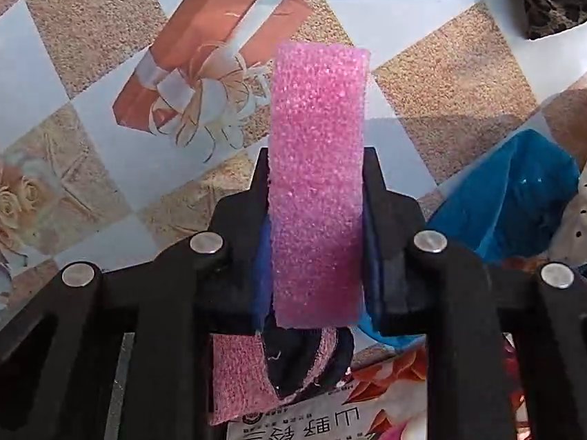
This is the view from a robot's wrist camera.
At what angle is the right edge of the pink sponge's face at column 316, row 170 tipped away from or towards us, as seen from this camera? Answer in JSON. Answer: {"direction": "away", "degrees": 5}
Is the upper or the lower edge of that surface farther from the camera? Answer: The lower edge.
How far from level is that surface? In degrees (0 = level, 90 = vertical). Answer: 4 degrees.
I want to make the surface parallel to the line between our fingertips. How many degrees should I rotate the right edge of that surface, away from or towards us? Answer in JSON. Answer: {"turn": "towards", "degrees": 4}
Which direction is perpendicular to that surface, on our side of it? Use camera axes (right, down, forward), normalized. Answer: [0.04, 0.33, -0.94]
